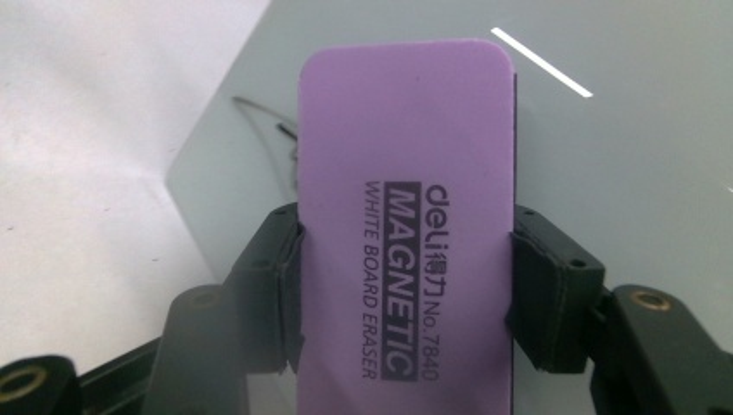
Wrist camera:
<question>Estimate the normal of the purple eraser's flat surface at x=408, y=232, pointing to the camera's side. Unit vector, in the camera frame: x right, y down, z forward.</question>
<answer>(-0.12, -0.03, -0.99)</answer>
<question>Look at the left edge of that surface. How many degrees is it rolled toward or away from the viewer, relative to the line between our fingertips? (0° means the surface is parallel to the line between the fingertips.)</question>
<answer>7 deg away</answer>
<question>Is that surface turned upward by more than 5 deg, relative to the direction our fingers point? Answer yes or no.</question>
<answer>yes</answer>
